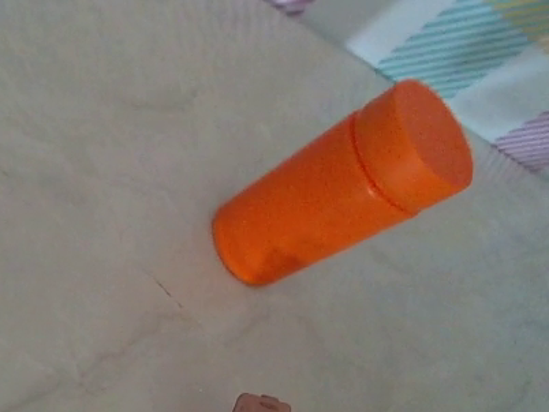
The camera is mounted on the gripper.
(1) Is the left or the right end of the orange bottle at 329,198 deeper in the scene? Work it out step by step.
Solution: Ends: right 459,125; left 221,258
Axis, left to right (right, down, forward): (0.72, -0.43, -0.55)
Result: The left end.
